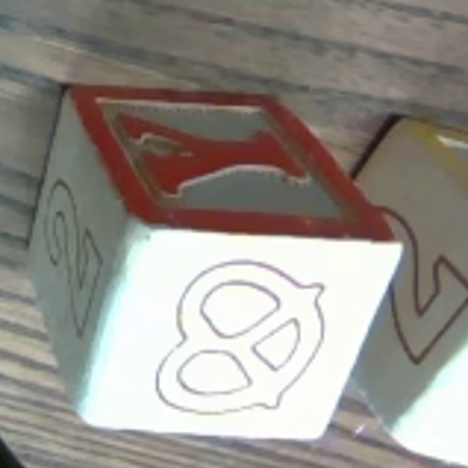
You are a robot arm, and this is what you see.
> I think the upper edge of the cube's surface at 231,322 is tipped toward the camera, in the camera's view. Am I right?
Yep
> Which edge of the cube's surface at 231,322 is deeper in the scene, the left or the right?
The right edge
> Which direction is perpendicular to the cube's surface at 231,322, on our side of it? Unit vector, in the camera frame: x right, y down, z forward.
[0.35, 0.59, -0.73]
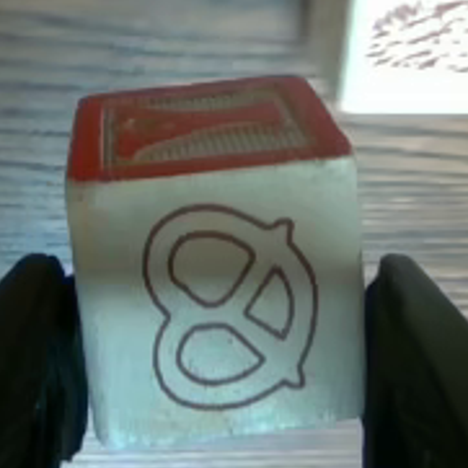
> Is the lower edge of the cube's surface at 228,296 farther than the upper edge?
Yep
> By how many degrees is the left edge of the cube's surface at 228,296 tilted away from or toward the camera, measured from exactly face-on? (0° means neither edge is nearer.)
4 degrees toward the camera
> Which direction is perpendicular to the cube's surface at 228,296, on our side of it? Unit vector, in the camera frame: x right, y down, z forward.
[0.08, 0.39, -0.92]
